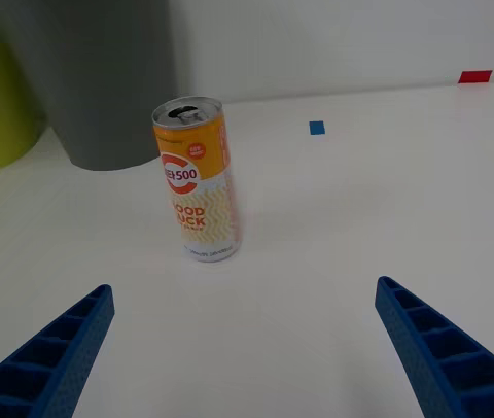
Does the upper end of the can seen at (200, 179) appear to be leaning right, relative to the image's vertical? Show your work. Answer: Ends: upper (186, 96); lower (214, 262)
Result: no
